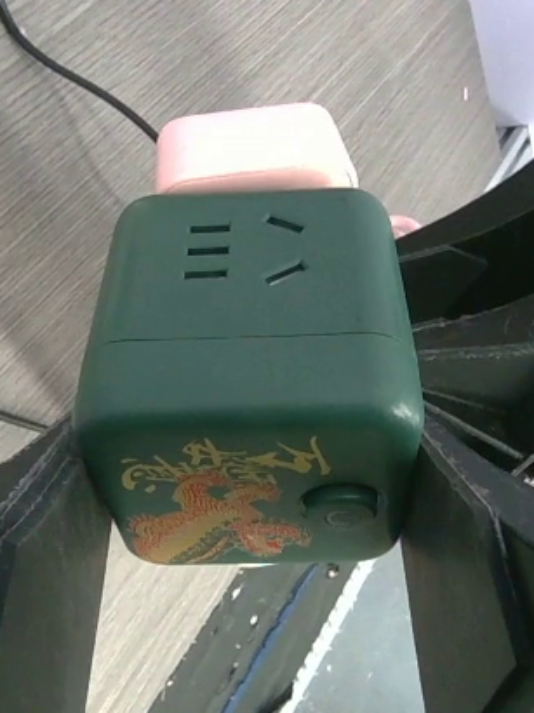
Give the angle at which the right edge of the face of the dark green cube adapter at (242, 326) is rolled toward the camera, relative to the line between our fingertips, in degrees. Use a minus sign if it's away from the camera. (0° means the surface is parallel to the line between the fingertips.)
3
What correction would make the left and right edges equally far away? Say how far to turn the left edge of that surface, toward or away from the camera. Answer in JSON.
{"turn": "toward", "degrees": 5}
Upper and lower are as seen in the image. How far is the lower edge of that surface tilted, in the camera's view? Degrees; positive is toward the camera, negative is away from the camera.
41
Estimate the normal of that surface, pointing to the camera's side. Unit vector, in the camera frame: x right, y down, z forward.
(-0.03, -0.62, -0.78)
